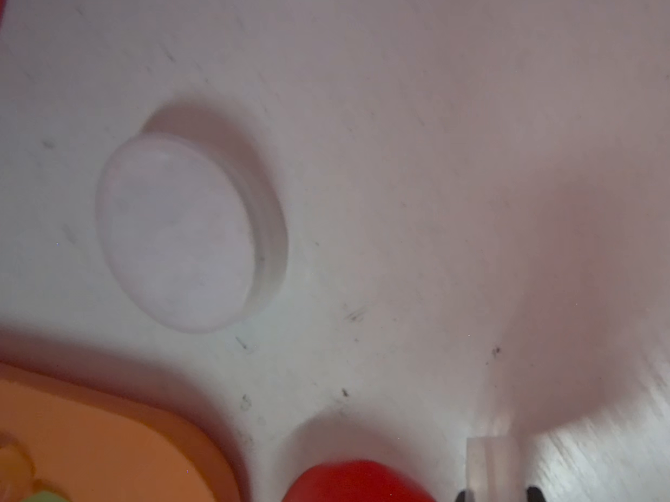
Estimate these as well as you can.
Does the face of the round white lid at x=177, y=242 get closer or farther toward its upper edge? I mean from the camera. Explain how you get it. Normal (right, down, forward): (-0.55, 0.11, -0.83)
Result: Closer.
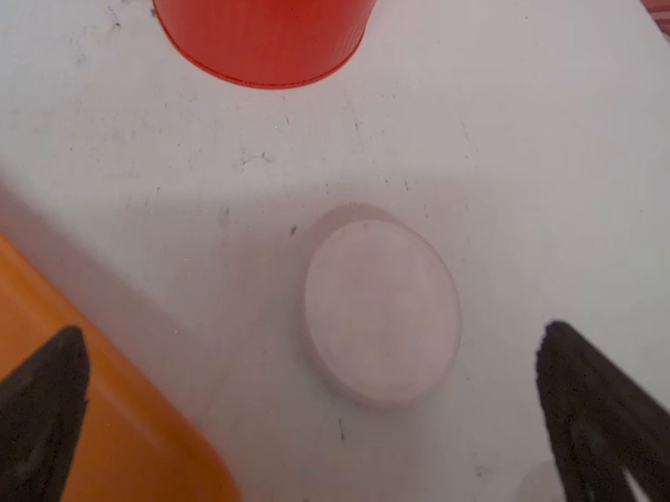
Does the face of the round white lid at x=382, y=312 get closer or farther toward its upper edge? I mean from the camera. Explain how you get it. Normal (right, down, forward): (0.27, -0.29, -0.92)
Result: Farther.
